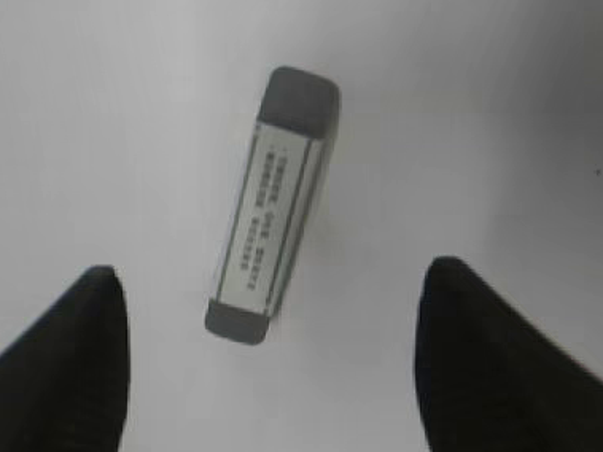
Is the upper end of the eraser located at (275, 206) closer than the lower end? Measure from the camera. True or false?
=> true
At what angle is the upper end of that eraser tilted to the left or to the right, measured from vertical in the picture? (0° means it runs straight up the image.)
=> 17° to the right
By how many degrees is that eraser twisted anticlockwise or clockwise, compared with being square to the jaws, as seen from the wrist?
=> 16° clockwise
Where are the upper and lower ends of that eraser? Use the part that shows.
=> (314, 74) and (235, 340)
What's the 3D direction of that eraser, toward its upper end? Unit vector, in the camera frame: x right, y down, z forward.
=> (0.28, -0.89, -0.35)
